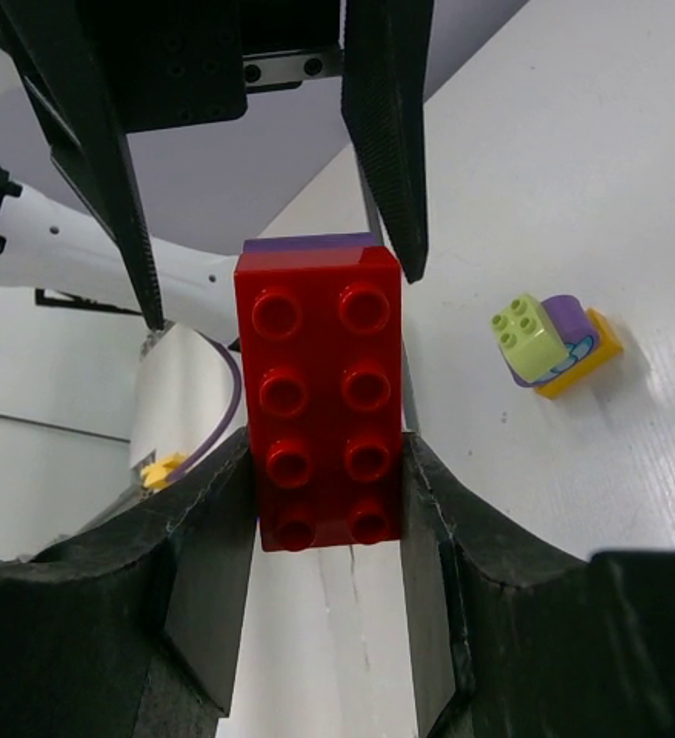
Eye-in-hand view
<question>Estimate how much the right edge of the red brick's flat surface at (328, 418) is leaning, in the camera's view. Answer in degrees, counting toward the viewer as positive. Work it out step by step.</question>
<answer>Normal (right, down, forward): [0.04, 0.35, -0.94]
Result: -2</answer>
